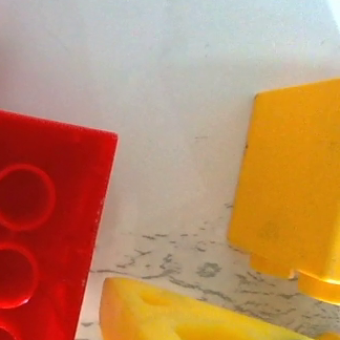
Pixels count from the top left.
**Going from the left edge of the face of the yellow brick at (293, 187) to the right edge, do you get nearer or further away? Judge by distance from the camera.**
Nearer

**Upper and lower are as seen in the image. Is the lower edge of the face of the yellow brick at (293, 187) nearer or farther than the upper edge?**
Nearer

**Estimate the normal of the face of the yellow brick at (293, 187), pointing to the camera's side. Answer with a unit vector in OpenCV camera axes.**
[-0.90, -0.16, -0.41]

